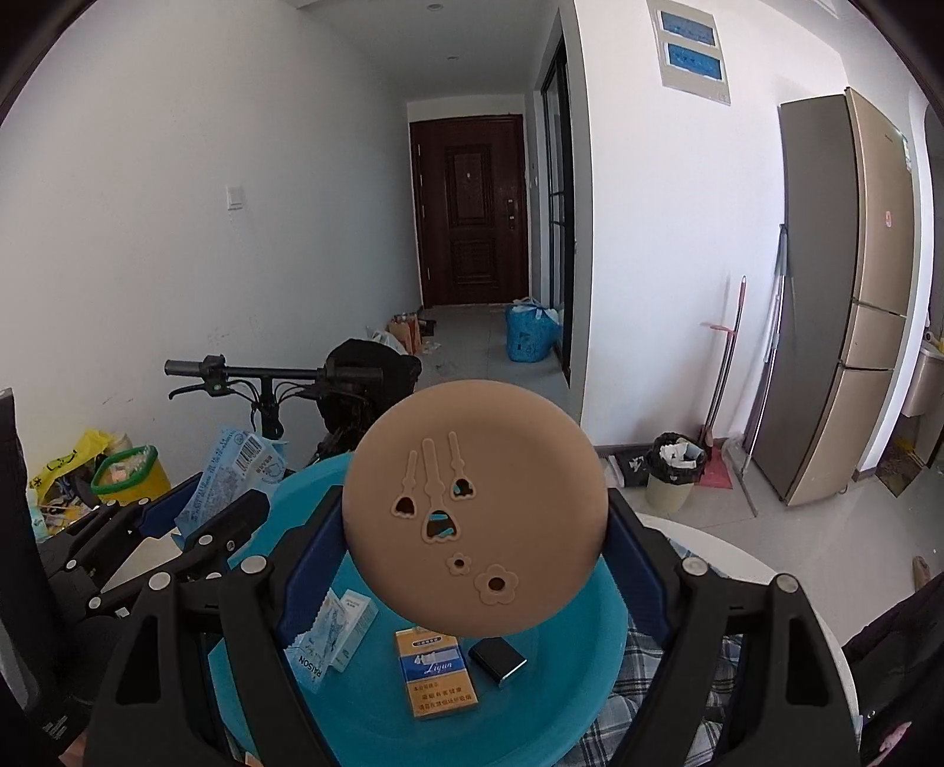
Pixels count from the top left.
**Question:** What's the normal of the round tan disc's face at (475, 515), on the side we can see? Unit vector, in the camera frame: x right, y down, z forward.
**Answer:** [-0.06, -0.14, -0.99]

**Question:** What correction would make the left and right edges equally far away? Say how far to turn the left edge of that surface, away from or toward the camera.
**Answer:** Turn it 3° toward the camera

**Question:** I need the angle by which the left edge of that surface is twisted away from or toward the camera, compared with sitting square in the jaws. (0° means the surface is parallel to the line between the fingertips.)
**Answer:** 4° away

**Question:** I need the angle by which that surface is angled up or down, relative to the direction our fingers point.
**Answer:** 21° up

